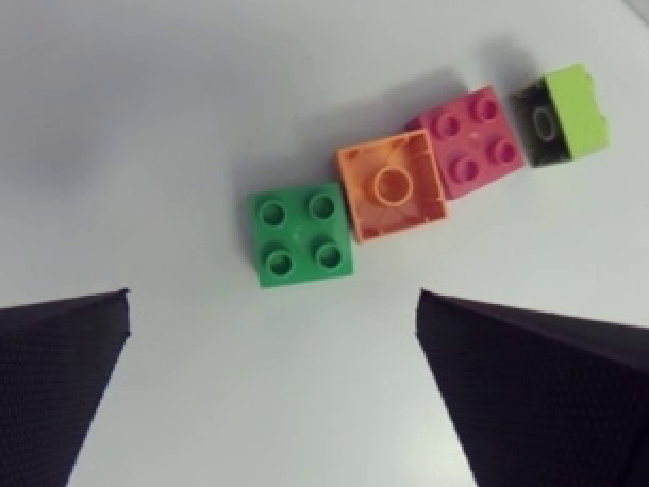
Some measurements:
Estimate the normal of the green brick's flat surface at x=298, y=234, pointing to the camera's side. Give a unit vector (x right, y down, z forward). [0.07, 0.08, -0.99]
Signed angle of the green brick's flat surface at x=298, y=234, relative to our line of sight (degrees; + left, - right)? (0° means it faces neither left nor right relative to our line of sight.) -1
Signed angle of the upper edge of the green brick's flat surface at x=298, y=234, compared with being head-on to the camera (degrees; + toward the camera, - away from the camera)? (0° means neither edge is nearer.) 4
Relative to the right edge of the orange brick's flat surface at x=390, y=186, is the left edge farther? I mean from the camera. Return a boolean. False
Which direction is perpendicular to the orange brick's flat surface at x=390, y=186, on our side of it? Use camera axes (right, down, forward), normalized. [0.12, 0.01, -0.99]
